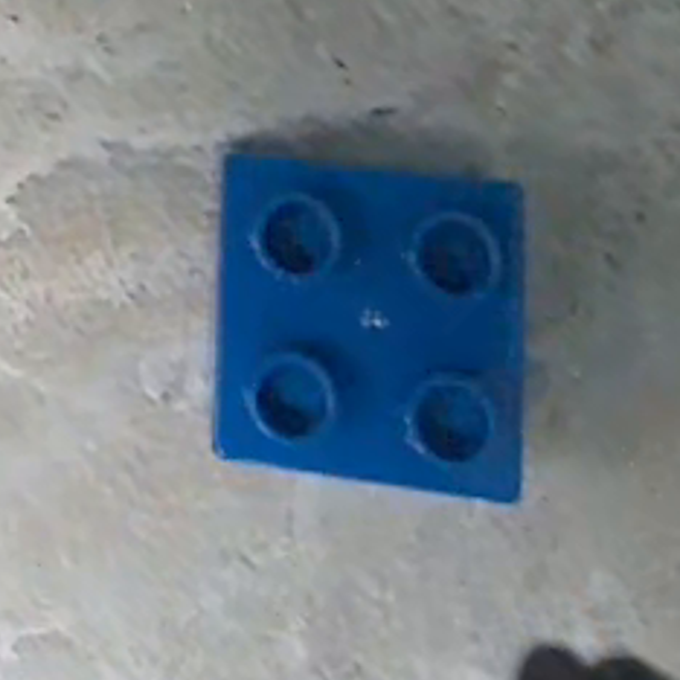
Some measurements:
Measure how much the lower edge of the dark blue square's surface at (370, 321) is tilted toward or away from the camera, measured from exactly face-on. Away by 7 degrees.
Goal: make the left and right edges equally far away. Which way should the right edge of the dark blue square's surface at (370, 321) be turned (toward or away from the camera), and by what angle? Turn it toward the camera by 8 degrees.
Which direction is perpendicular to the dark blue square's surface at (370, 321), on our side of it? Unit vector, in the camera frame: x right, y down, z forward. (0.12, 0.13, -0.98)
